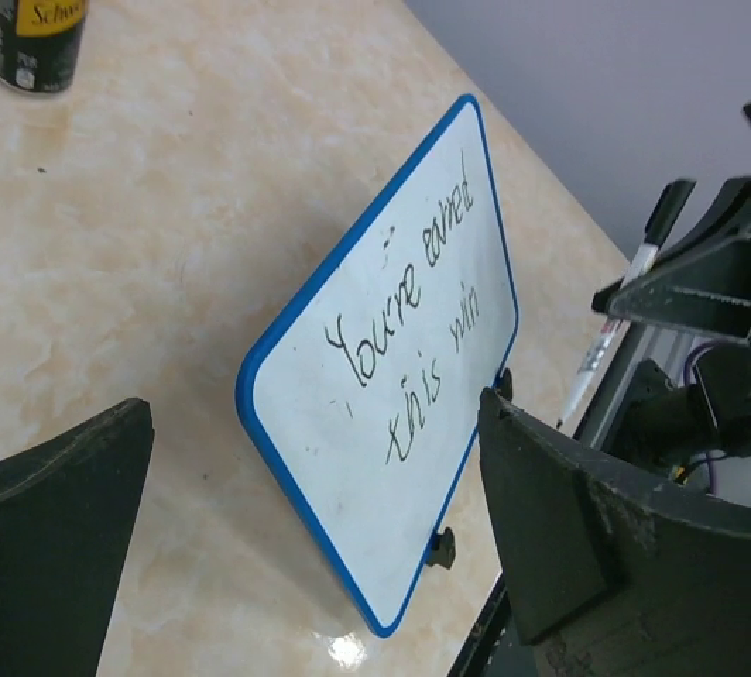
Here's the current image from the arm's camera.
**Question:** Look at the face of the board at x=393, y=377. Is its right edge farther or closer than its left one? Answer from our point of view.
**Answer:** Farther

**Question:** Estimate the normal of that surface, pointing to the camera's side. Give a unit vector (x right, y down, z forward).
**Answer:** x=0.87, y=0.04, z=-0.49

